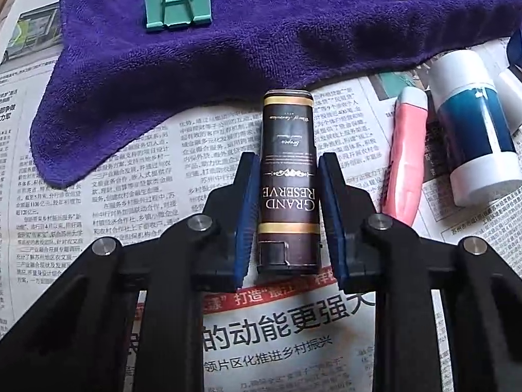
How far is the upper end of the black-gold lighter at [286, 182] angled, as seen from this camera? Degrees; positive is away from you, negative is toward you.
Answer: 16
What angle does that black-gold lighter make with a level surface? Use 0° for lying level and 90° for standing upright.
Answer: 5°
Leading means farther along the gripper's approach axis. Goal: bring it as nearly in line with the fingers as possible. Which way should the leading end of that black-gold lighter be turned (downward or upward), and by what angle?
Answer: turn it 42° down
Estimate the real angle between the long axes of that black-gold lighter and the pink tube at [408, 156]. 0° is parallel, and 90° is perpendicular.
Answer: 19°
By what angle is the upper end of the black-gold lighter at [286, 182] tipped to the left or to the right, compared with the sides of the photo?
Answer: 1° left
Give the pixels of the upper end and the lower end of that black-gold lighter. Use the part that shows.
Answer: [285, 90] and [288, 274]
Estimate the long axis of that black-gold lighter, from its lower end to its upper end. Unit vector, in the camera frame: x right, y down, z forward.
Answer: x=0.02, y=-0.98, z=0.22
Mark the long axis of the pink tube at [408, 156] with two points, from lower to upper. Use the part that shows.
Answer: [399, 224] and [412, 87]
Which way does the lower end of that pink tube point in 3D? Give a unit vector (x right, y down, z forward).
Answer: x=-0.32, y=0.90, z=-0.29
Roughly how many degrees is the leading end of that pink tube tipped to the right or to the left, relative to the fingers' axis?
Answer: 20° right
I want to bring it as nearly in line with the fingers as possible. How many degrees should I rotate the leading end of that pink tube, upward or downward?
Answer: turn it 35° down
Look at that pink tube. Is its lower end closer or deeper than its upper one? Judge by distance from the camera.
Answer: closer
